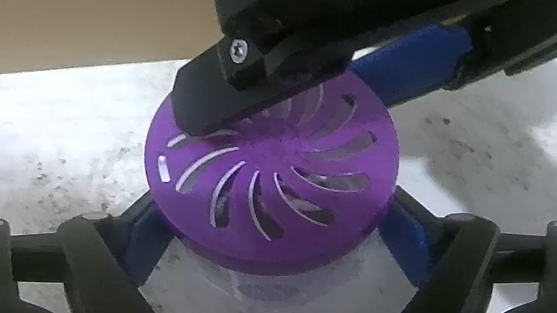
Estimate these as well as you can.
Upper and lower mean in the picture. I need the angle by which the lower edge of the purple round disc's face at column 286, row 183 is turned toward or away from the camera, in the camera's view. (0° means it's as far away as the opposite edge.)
Toward the camera by 16°.

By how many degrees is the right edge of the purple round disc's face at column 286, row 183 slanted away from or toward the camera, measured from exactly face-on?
0°.

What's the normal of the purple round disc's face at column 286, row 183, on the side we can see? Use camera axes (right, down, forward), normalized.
[-0.02, -0.33, -0.94]

